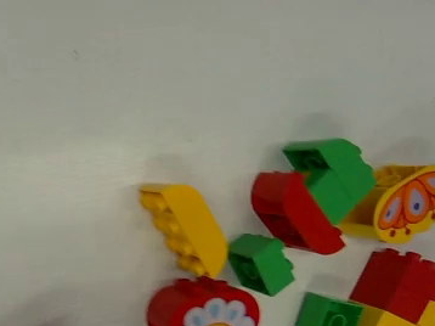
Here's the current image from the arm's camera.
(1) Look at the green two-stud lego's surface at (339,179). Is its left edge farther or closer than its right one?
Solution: Closer
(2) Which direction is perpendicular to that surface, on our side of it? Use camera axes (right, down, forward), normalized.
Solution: x=0.52, y=-0.02, z=-0.85
